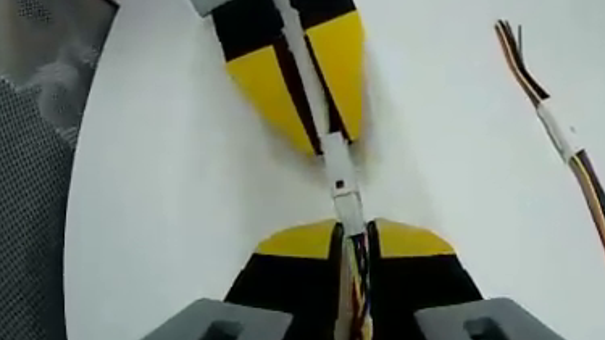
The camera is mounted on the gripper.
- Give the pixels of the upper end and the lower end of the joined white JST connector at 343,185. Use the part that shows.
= 331,133 and 355,235
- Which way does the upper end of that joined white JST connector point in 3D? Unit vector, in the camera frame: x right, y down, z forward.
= (-0.19, -0.97, 0.15)
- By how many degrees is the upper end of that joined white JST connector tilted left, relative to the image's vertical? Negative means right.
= 13
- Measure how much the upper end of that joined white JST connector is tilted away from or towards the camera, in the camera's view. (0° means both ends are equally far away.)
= Away by 5°.
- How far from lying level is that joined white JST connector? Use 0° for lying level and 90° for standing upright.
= 17°.
